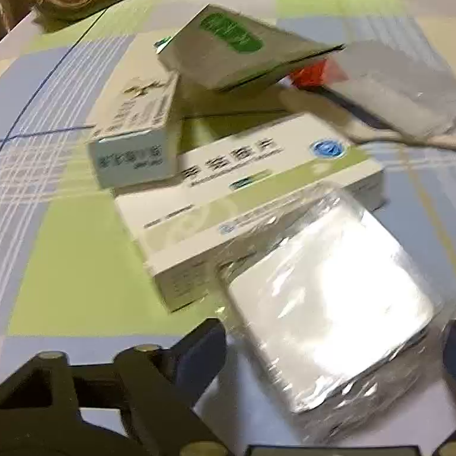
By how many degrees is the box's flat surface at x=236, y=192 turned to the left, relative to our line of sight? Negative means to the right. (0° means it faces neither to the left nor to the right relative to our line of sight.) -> 9
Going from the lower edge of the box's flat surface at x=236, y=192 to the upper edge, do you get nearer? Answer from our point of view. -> no
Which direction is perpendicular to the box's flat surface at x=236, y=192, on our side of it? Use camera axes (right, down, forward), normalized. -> x=-0.12, y=-0.70, z=-0.70
